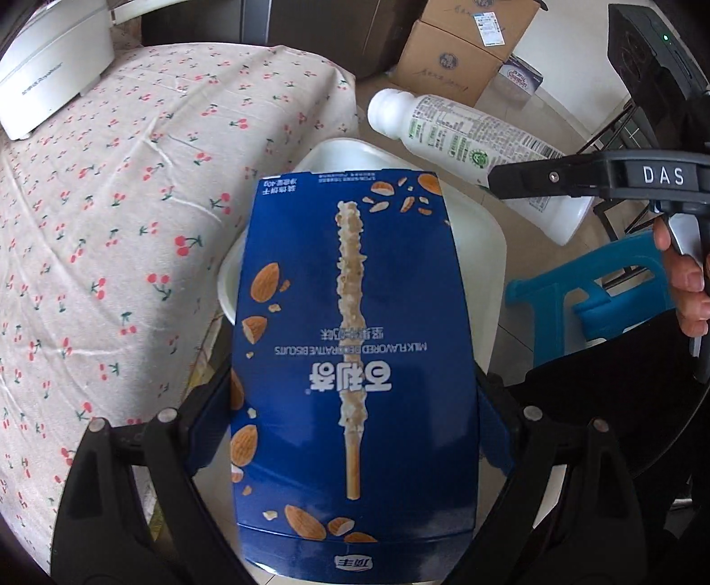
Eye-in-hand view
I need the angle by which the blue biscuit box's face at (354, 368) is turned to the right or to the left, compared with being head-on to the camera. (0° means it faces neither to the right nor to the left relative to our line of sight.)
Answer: left by 1°
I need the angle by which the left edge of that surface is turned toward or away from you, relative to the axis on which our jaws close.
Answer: away by 3°
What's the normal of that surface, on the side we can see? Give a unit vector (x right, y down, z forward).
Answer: (-0.02, -0.37, -0.93)
